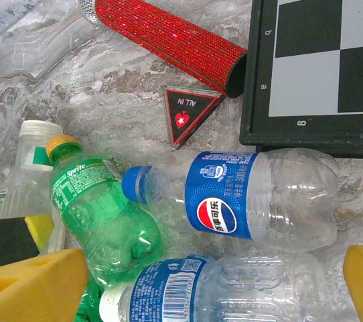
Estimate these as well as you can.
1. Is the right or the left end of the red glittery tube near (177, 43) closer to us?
The right end
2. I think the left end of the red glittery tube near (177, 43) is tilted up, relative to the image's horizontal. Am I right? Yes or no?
Yes
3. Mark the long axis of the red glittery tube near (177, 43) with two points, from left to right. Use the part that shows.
(92, 1) and (249, 78)
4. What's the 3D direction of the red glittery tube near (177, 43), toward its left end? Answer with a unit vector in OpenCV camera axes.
(-0.68, -0.53, 0.51)
